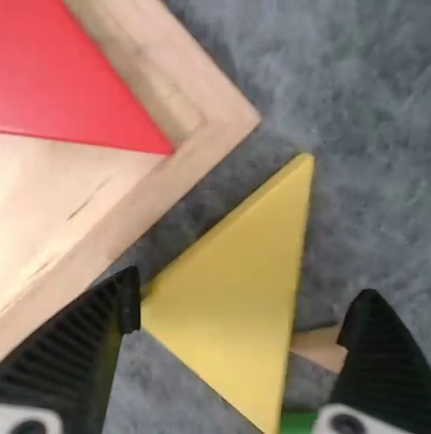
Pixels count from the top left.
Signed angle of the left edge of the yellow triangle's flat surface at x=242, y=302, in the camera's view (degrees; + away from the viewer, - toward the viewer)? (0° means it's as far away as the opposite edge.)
-7
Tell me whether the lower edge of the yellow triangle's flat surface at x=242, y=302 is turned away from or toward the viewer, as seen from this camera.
Away from the viewer
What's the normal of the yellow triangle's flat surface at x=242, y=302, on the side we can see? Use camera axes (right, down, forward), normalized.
x=0.06, y=0.31, z=-0.95
